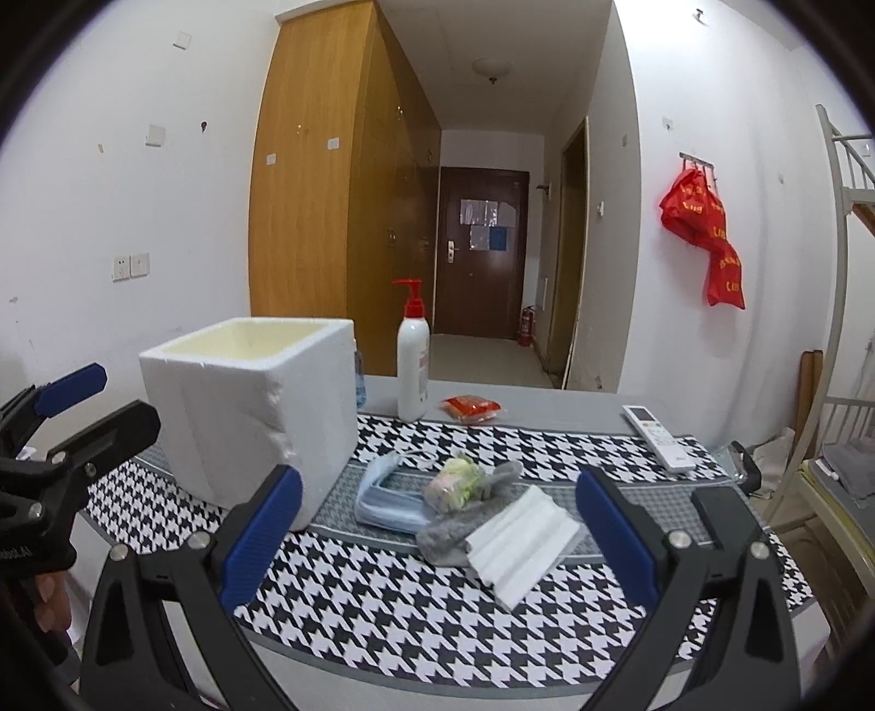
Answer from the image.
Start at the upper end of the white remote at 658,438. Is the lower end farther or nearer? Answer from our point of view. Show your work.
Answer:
Ends: lower 687,474; upper 626,402
Axis, upper to lower (right, down, forward): [-0.09, 0.29, -0.95]
Result: nearer
